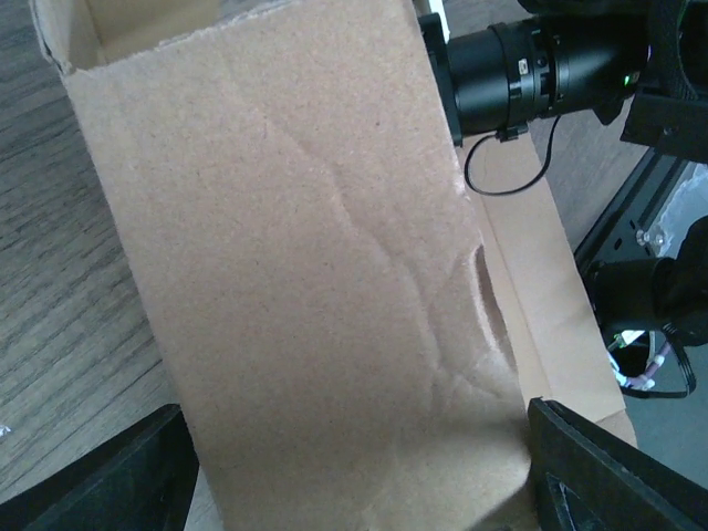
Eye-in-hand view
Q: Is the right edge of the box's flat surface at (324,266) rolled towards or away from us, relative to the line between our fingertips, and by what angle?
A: 8 degrees away.
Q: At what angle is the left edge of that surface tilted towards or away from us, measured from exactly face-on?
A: 3 degrees towards.
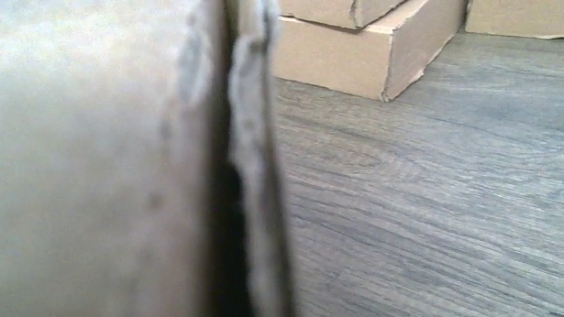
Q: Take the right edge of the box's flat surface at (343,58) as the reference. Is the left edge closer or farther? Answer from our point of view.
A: Farther.
